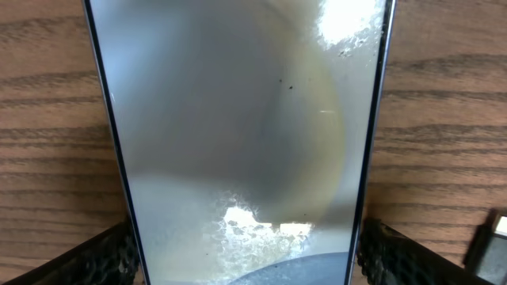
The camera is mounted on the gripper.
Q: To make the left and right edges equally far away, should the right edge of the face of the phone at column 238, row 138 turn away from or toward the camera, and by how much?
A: Turn it away from the camera by 5°
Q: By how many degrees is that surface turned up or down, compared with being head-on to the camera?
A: Down by 18°
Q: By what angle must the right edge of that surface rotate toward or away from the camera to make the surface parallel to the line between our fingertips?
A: Turn it away from the camera by 1°
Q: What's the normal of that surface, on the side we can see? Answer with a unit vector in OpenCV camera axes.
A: [-0.02, 0.32, -0.95]
